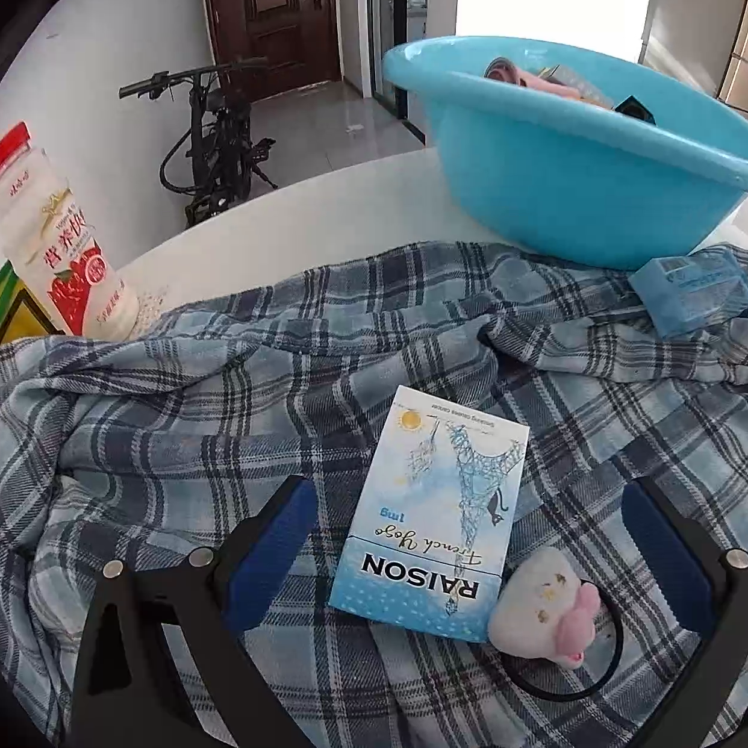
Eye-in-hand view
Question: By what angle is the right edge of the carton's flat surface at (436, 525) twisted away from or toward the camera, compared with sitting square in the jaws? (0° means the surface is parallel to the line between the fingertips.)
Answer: 13° away

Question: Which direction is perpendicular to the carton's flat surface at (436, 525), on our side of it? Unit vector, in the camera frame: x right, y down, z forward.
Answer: (0.02, -0.49, -0.87)

